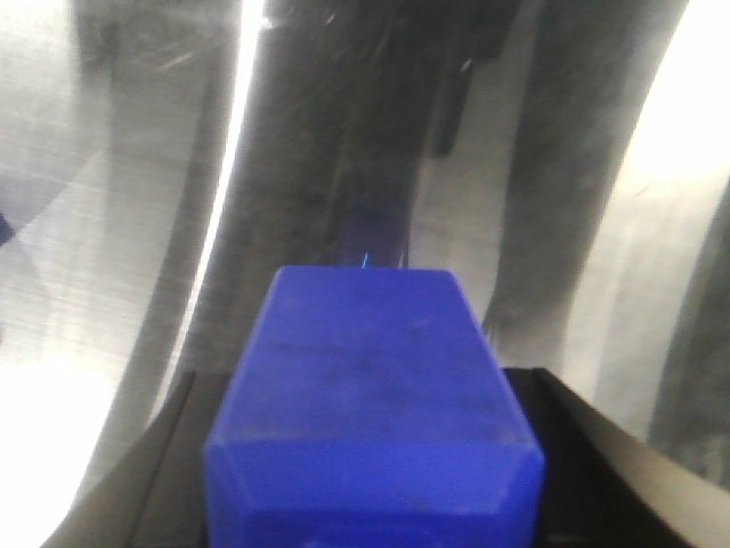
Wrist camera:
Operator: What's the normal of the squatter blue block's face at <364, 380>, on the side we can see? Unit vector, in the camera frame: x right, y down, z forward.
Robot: (0.03, -0.94, -0.33)
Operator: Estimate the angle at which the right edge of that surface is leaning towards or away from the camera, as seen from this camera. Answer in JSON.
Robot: {"direction": "away", "degrees": 3}
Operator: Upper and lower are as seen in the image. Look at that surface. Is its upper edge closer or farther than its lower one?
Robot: farther
